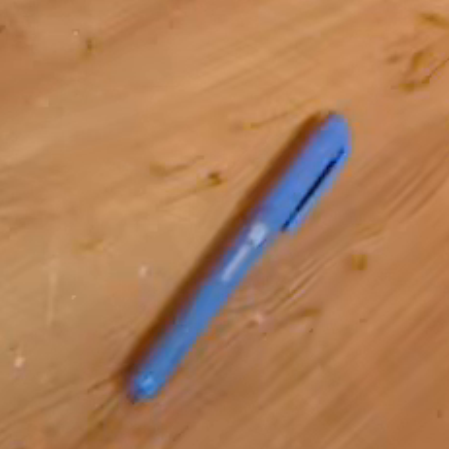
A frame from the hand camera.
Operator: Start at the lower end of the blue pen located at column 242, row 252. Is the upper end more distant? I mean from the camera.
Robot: yes
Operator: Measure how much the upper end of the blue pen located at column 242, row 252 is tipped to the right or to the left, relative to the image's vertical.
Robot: to the right by 38 degrees
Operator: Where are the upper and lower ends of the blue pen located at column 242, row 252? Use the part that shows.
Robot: column 346, row 121 and column 127, row 396
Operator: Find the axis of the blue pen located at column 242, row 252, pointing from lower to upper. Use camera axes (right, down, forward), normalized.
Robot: [0.51, -0.60, 0.61]
